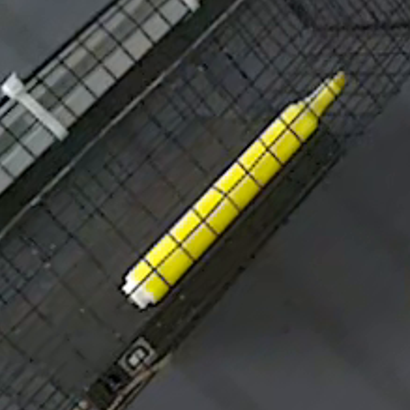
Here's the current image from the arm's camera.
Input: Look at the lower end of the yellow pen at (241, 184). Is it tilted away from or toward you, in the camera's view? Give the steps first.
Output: Ends: lower (131, 302); upper (341, 75)
Axis, upper to lower (right, down, forward): x=-0.66, y=0.70, z=-0.26
Result: Toward.
